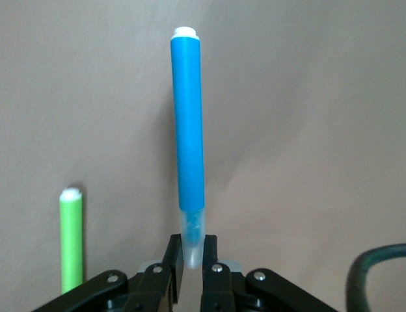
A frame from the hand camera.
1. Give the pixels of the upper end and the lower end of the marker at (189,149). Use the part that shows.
(184,26) and (194,268)
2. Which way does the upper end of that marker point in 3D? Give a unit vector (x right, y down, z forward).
[-0.02, -0.96, -0.27]
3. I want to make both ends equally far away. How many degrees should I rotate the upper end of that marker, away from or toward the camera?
Turn it 17° away from the camera
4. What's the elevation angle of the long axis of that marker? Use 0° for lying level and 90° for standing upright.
7°
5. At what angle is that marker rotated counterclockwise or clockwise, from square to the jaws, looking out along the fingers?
0°
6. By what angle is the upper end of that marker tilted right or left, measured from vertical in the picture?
2° left
